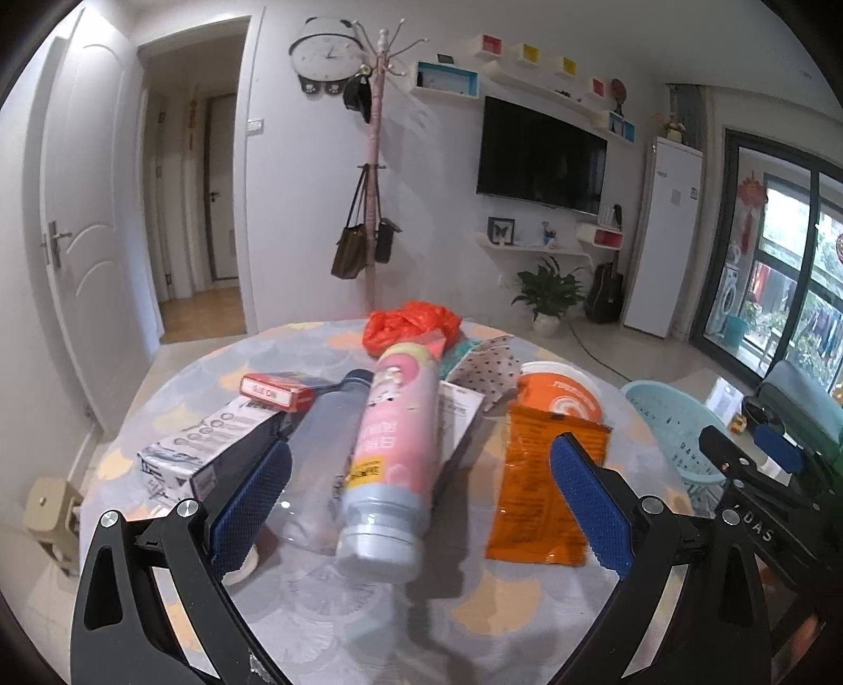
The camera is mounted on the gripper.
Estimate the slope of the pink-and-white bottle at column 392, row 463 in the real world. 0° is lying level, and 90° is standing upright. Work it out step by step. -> Ends: upper column 414, row 343; lower column 372, row 581
Axis, lower to upper (right, down, forward): x=0.08, y=-0.56, z=0.83
Up: x=0.05, y=-0.87, z=-0.49
Result: 5 deg.
